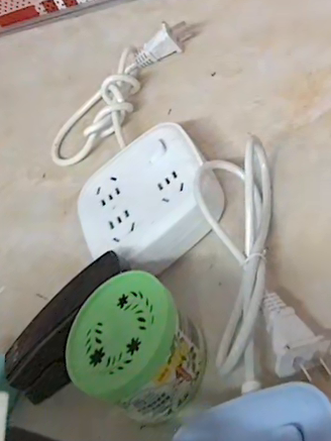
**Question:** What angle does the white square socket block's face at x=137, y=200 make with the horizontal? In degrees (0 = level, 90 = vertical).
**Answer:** 1°

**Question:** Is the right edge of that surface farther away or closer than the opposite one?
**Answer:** Closer

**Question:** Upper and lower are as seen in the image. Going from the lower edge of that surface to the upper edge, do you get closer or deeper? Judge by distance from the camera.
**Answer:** Deeper

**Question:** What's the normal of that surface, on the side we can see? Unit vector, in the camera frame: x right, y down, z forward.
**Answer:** (-0.52, -0.53, -0.66)

